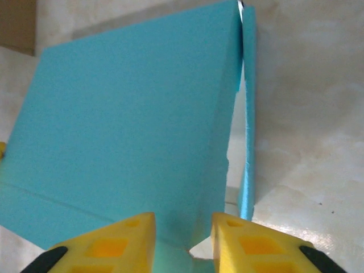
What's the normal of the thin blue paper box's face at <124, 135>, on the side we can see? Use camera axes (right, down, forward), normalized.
x=-0.45, y=-0.30, z=-0.84
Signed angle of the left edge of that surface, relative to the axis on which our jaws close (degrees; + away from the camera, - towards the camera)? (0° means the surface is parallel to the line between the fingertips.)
27
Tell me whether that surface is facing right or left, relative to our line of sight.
Left
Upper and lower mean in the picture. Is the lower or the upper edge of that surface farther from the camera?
The upper edge
